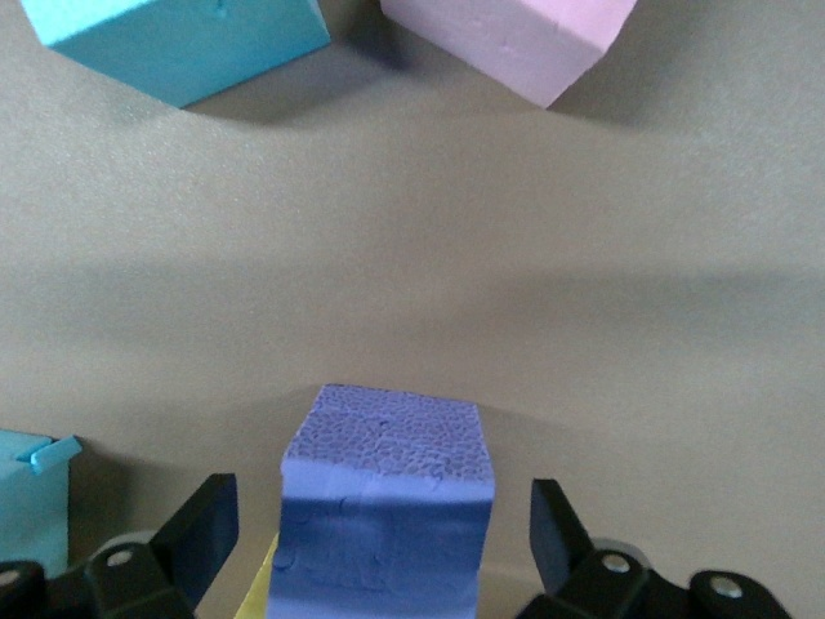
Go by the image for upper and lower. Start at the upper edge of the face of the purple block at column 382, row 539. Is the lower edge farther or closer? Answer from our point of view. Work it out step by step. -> Normal (right, down, forward): (-0.04, 0.11, -0.99)
Result: farther
